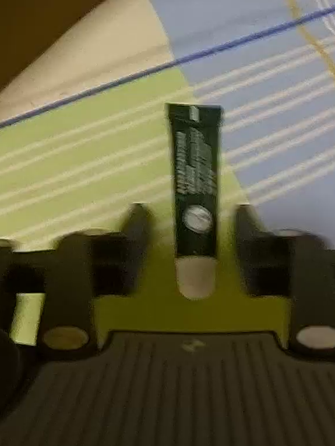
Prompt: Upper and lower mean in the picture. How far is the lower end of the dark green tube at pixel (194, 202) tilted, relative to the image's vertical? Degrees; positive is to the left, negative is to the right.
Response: -1

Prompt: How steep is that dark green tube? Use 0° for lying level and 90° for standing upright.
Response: 1°

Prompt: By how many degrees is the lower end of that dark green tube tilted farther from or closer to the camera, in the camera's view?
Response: 14° closer

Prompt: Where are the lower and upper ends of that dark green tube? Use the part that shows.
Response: (195, 300) and (193, 103)

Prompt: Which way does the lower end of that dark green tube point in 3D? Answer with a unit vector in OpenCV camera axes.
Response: (-0.01, 0.98, -0.19)

